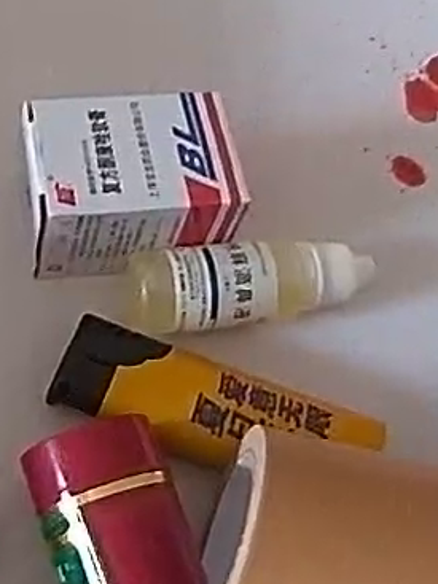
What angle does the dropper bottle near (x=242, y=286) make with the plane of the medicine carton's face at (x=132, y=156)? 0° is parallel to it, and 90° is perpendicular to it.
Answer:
0 degrees
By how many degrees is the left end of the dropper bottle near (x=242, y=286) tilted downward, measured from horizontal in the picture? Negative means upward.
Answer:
8
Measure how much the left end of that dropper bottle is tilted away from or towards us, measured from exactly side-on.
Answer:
Towards by 21 degrees
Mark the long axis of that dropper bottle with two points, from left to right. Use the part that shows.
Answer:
(x=110, y=303) and (x=374, y=266)
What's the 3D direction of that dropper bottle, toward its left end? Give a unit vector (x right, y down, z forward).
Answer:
x=-0.94, y=0.12, z=-0.32
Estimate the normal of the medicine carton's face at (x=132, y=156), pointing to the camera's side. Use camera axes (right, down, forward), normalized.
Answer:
x=0.24, y=-0.42, z=-0.88
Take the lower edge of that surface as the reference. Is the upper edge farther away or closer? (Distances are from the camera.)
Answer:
Farther away
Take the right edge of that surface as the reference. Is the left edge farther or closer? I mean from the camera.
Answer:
Closer
